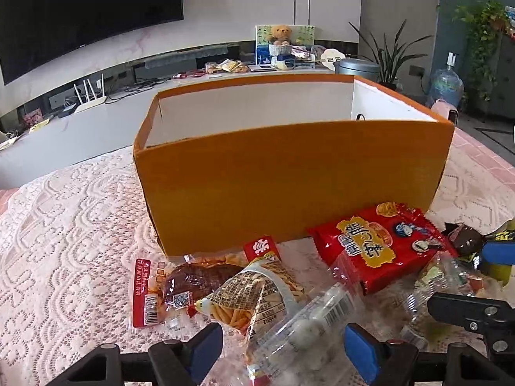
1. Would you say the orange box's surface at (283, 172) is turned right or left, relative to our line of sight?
Right.
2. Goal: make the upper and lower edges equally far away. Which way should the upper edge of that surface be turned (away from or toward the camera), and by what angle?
Turn it away from the camera by 30 deg.
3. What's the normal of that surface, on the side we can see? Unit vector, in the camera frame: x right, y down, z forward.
(0.23, 0.53, -0.82)
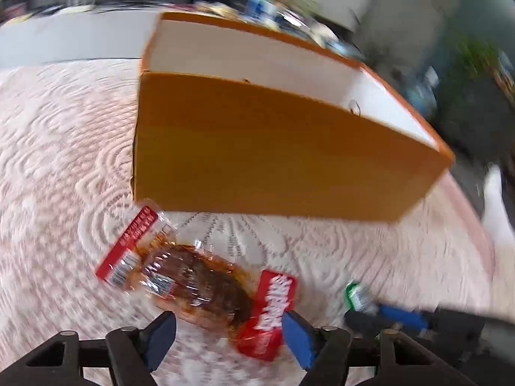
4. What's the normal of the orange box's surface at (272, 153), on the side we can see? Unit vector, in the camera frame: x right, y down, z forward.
(0.22, 0.67, -0.70)
